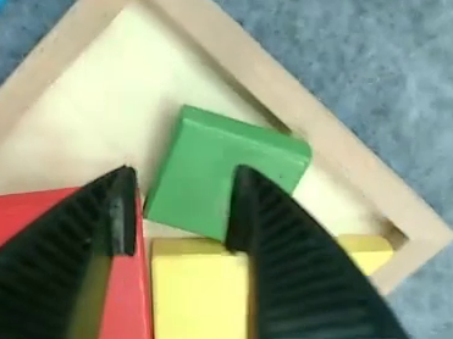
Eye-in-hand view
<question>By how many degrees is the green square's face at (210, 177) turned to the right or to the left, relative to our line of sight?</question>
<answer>2° to the right</answer>
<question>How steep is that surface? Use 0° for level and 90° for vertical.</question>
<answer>4°</answer>
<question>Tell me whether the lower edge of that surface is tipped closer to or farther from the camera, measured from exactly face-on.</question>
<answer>Farther from the camera</answer>
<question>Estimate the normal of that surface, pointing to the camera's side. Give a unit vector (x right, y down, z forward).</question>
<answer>[0.05, 0.50, -0.86]</answer>
